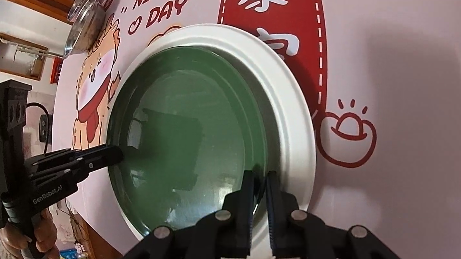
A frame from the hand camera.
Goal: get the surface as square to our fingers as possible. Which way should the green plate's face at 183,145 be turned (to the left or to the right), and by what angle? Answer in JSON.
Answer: {"turn": "right", "degrees": 19}
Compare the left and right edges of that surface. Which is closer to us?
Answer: The right edge.
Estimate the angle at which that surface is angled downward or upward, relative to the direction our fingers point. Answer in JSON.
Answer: {"direction": "up", "degrees": 19}
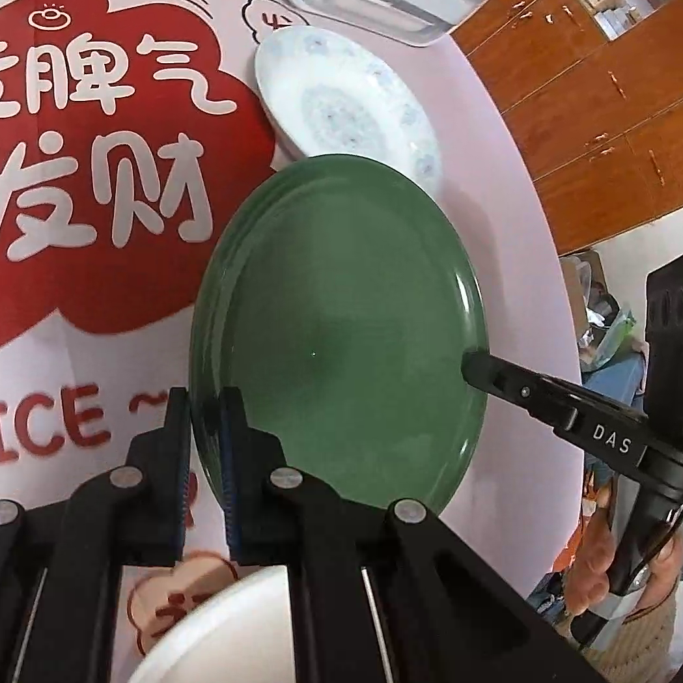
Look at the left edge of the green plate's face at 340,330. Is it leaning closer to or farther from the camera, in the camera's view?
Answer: Closer.
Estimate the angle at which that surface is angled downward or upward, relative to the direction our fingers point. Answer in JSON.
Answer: {"direction": "up", "degrees": 19}
